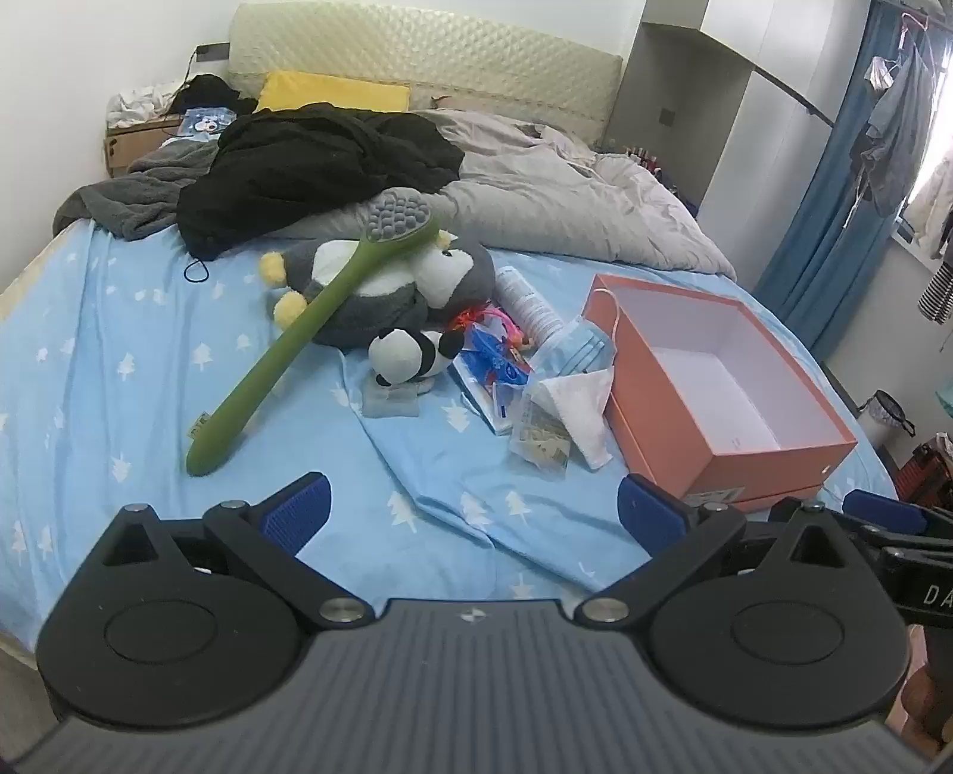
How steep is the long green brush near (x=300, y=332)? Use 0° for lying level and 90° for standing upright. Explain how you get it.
Ends: upper (x=426, y=200); lower (x=189, y=474)
Axis, lower to upper (right, down, forward): [0.44, -0.75, 0.50]
Up: [0.22, -0.72, -0.66]
Result: 18°
